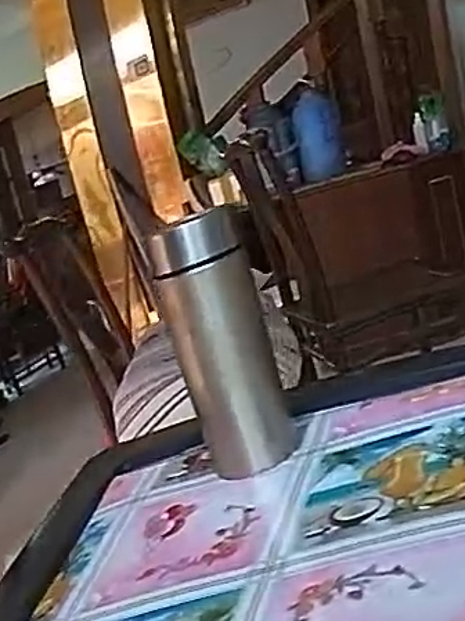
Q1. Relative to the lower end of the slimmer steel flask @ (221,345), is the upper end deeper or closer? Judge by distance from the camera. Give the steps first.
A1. Ends: upper (187,217); lower (261,473)
Axis, lower to upper (right, down, forward): x=-0.31, y=-0.94, z=-0.16
Result: closer

